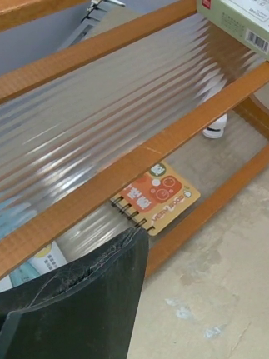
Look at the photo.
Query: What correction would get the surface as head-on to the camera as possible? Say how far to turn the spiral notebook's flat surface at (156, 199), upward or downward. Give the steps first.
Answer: Normal (right, down, forward): [0.03, -0.53, -0.85]
Result: Turn it down by 29 degrees.
